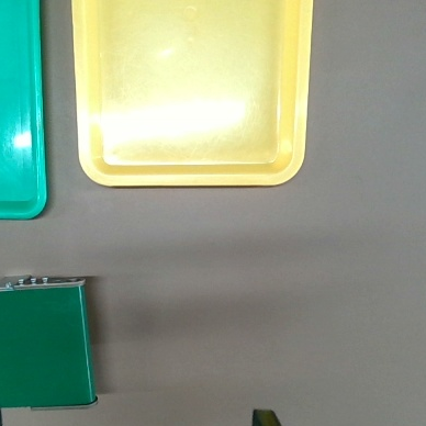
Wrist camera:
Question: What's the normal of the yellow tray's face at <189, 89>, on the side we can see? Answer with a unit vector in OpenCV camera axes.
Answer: x=0.09, y=0.09, z=-0.99

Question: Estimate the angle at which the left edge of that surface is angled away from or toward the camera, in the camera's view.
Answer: 2° toward

